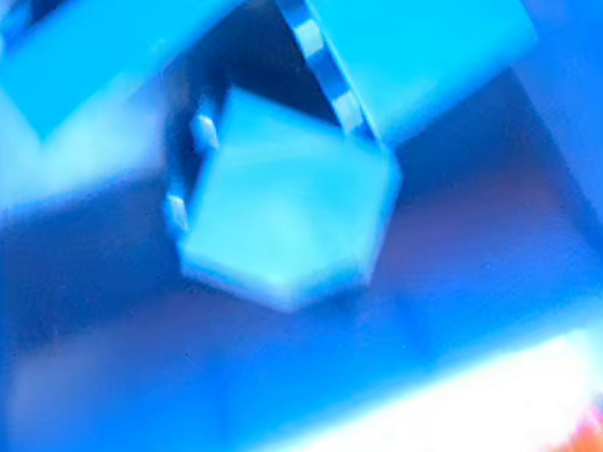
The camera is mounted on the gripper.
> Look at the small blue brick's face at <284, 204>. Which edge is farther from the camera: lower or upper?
The lower edge
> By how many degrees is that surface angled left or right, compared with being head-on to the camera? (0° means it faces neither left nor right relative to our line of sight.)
Right by 6°
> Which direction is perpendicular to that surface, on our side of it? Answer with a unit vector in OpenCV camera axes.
x=0.11, y=0.39, z=-0.92
